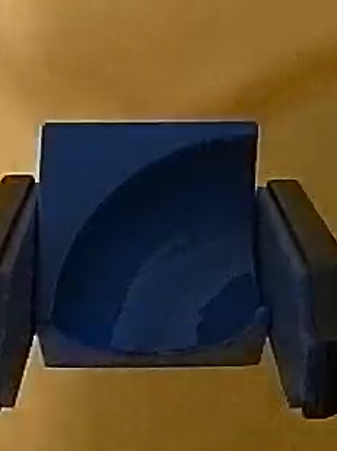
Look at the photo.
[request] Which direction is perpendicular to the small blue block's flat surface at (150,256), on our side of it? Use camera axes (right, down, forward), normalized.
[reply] x=0.14, y=-0.05, z=-0.99
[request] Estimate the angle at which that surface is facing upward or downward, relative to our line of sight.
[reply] 1° up
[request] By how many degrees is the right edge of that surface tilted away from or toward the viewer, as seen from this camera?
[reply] 7° away
